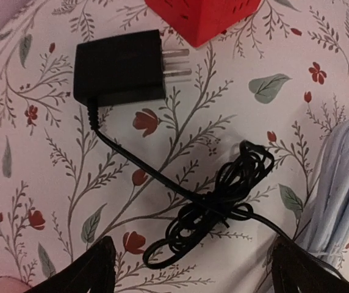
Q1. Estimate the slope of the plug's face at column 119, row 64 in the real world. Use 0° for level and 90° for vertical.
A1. 2°

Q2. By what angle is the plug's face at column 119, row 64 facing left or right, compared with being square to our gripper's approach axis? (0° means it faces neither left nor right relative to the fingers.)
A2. 5° right

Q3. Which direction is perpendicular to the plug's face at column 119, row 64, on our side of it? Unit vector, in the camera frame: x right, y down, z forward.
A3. (-0.02, -0.04, -1.00)

